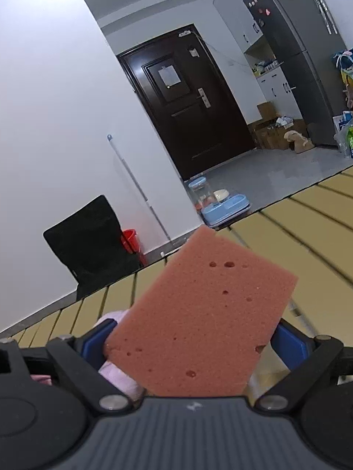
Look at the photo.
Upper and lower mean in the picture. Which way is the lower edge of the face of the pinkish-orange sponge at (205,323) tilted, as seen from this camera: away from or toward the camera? Toward
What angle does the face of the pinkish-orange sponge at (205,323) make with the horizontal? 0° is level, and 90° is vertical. 41 degrees
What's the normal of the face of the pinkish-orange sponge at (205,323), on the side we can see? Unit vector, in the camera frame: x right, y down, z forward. (0.01, -0.61, -0.79)
